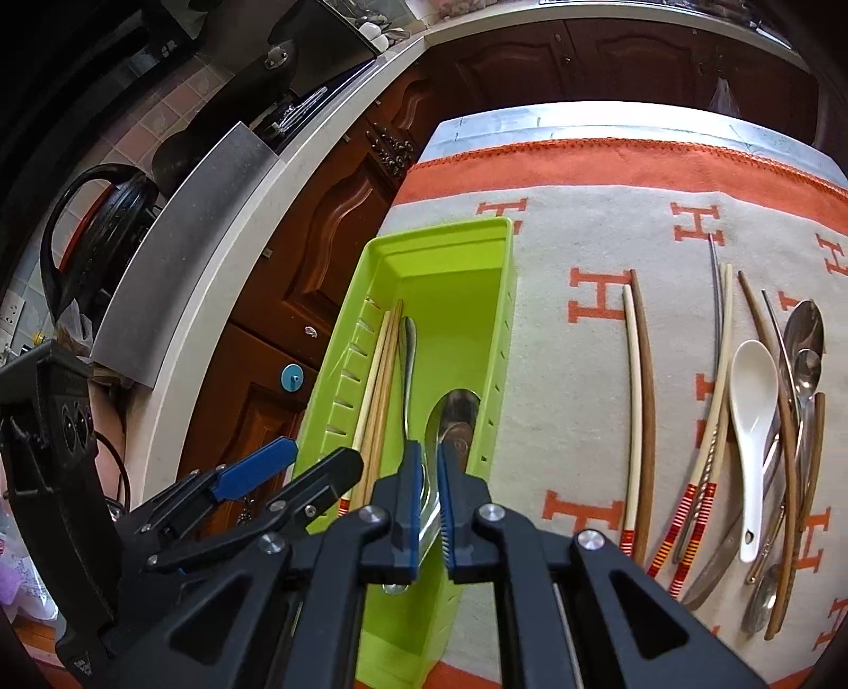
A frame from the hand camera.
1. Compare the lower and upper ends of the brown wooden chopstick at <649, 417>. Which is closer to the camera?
The lower end.
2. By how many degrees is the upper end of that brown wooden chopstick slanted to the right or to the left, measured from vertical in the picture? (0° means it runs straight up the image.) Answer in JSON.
{"direction": "left", "degrees": 1}
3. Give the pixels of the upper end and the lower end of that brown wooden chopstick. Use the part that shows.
<631, 269> and <635, 566>
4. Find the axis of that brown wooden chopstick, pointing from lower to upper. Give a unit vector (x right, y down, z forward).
x=0.16, y=-0.90, z=0.40
